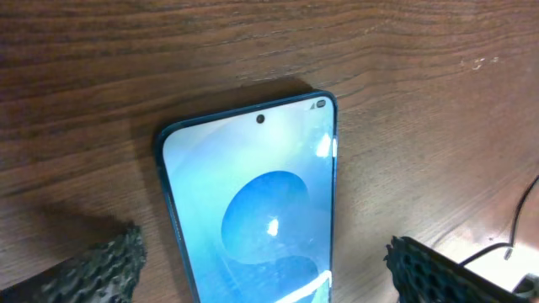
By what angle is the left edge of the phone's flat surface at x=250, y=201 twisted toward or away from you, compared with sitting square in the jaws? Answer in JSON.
{"direction": "toward", "degrees": 31}
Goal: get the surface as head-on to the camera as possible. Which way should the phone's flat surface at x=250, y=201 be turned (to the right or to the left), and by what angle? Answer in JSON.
{"turn": "left", "degrees": 31}
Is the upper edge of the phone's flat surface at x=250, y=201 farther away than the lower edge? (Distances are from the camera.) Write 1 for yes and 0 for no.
0
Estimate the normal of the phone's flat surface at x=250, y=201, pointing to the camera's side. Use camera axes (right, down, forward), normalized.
(0.51, 0.30, -0.80)
